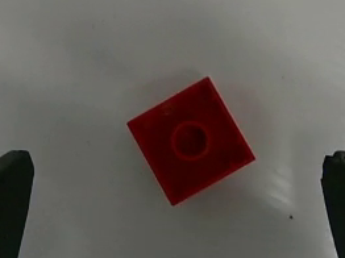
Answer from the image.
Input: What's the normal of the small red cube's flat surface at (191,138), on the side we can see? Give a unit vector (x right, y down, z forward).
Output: x=-0.05, y=-0.06, z=-1.00
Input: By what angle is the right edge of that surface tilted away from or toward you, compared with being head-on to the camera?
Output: 1 degree toward me
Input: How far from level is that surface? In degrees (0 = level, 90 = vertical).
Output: 4 degrees
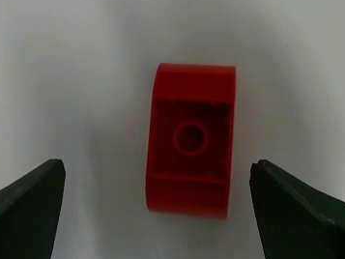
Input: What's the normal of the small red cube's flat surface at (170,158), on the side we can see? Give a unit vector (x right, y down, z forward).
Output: x=-0.16, y=-0.06, z=-0.98
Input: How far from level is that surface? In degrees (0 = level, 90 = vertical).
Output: 3 degrees
